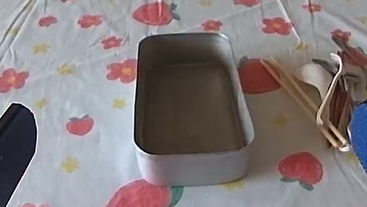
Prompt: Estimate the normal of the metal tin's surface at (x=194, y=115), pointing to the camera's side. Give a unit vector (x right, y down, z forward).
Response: (-0.01, -0.72, -0.70)

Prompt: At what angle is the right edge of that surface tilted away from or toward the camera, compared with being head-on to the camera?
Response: 1° away

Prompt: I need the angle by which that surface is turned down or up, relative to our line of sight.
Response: 44° up

